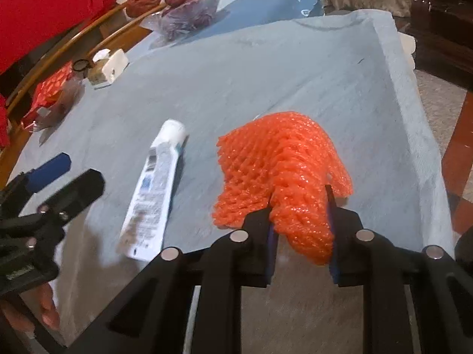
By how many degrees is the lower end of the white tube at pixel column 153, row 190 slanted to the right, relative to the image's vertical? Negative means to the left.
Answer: -16
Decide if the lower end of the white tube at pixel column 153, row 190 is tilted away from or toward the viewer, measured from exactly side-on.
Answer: toward the viewer
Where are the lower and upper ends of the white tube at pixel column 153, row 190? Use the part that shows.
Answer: column 136, row 260 and column 177, row 121
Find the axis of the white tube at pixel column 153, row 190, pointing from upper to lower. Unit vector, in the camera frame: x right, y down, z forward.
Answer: (-0.14, 0.87, -0.47)
